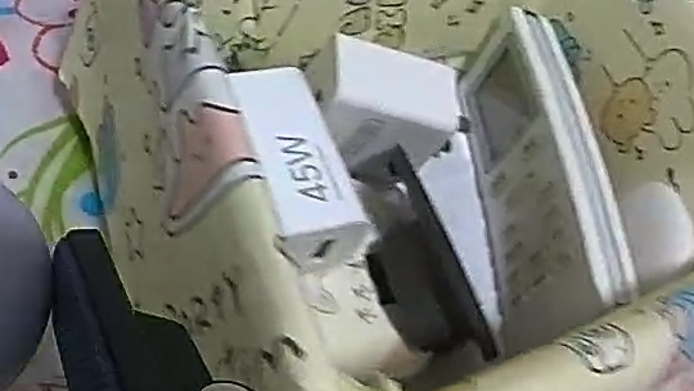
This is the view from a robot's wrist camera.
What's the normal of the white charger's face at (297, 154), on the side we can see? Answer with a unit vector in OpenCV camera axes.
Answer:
(0.38, -0.55, -0.75)
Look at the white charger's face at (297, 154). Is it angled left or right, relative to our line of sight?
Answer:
right
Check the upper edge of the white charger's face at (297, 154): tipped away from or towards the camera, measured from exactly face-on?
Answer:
away
